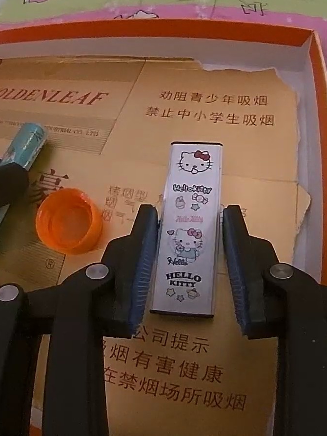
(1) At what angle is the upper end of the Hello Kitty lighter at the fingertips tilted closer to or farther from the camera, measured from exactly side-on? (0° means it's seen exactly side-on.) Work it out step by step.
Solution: Ends: upper (195,140); lower (179,316)
Axis, lower to upper (right, down, forward): (0.12, -0.93, 0.33)
Result: farther by 20 degrees
